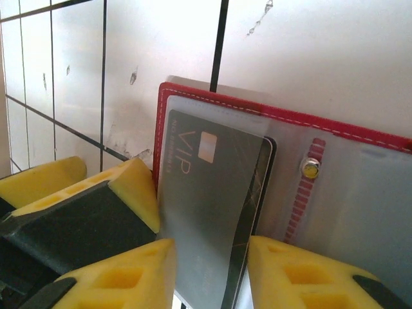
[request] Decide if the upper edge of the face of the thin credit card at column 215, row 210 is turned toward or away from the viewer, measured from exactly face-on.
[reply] toward
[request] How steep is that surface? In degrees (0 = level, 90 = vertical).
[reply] 2 degrees
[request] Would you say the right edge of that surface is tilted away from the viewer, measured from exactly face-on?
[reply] no
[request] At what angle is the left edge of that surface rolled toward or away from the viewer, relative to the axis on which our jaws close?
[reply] 40 degrees away
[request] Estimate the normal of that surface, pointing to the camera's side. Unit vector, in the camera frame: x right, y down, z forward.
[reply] x=-0.65, y=0.13, z=-0.75
